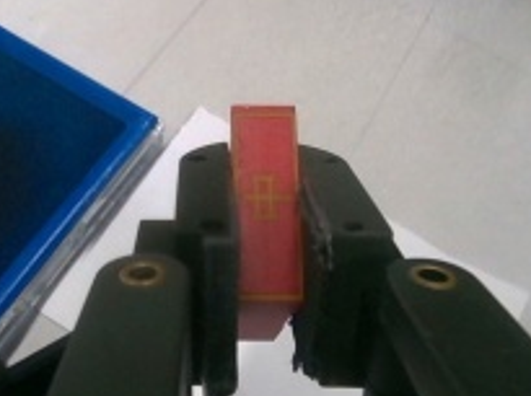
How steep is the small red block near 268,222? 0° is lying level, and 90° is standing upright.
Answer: 10 deg
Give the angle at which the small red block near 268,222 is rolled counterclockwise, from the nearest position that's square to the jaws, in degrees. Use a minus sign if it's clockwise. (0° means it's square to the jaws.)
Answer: 1
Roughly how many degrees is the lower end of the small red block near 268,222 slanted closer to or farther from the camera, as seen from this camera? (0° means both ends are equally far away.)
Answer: 16 deg closer to the camera
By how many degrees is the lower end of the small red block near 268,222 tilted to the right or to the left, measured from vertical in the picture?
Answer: 2 deg to the right
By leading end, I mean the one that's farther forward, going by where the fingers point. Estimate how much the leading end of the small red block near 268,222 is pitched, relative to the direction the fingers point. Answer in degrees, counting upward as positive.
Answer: 59
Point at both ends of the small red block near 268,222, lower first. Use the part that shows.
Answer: 272,340 and 263,103
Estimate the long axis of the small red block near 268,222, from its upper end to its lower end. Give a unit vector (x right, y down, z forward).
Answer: [0.04, 0.95, -0.31]
